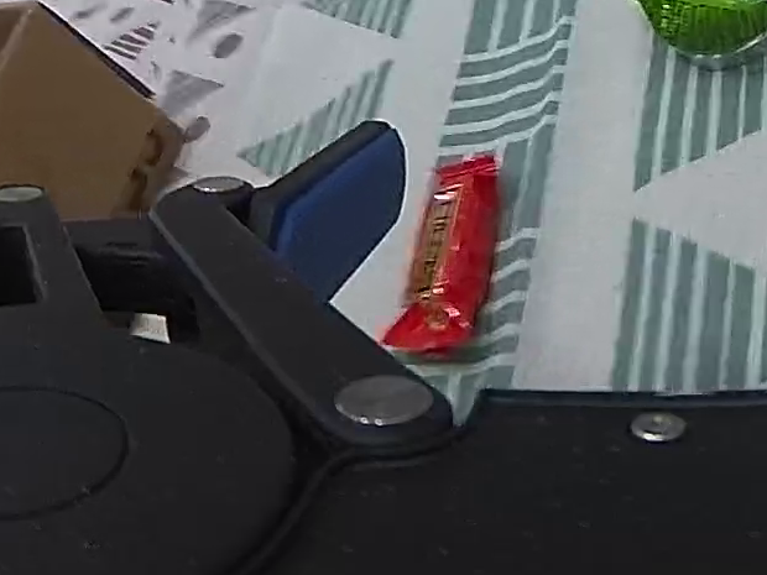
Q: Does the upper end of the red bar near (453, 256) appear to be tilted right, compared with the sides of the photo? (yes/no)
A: yes
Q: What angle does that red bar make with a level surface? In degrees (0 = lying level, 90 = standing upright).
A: 0°
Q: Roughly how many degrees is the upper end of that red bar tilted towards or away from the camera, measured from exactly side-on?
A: 22° away
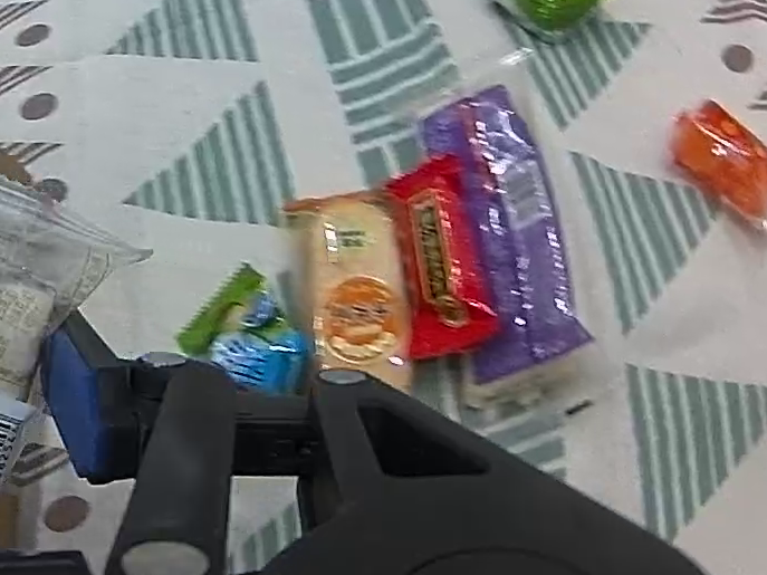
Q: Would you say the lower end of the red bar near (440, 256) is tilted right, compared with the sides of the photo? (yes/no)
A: yes
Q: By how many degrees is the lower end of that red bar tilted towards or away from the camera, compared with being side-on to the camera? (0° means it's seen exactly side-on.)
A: 17° towards
